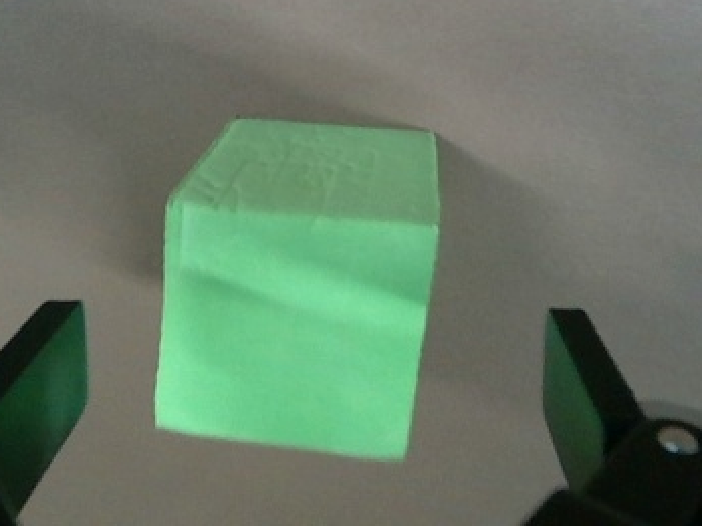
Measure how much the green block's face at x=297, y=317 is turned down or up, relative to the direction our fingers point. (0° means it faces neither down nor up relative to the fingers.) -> 6 degrees down.
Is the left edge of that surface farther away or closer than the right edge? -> Farther away.
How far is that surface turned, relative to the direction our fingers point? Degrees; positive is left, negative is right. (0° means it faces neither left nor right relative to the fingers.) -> 4
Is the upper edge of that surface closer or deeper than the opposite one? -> Closer.
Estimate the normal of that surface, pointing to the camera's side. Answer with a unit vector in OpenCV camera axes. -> x=-0.08, y=0.44, z=-0.89
